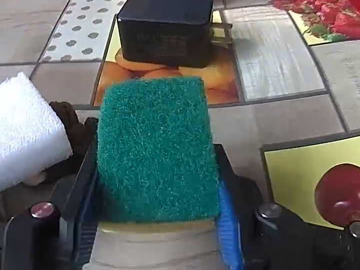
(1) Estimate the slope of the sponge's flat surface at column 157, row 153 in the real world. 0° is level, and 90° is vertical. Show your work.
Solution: Normal (right, down, forward): (0.01, -0.46, -0.89)
Up: (-0.04, -0.59, -0.80)
Result: 9°
